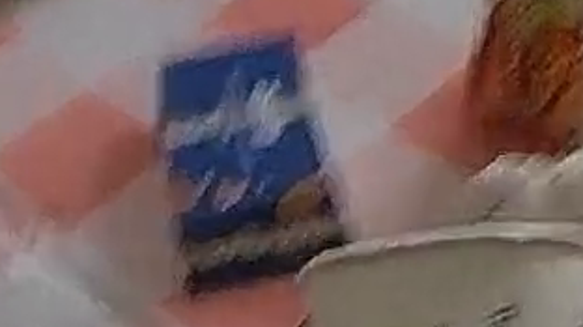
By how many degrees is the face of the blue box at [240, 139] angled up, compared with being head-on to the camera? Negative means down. 39
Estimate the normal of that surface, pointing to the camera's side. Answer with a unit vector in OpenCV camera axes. x=-0.10, y=-0.60, z=-0.79
